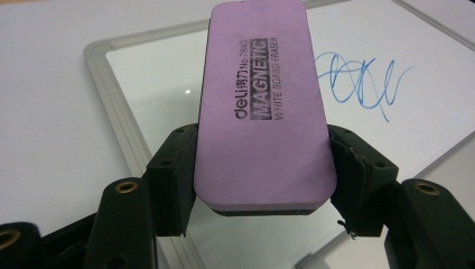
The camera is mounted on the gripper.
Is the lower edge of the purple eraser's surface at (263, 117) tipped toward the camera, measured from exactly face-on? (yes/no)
yes

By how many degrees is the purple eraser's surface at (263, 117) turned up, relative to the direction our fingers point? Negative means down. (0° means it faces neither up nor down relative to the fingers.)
42

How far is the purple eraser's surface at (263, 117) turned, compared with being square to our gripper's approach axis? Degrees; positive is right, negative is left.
-3

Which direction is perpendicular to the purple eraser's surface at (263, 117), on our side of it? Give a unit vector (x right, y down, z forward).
[-0.04, -0.41, -0.91]

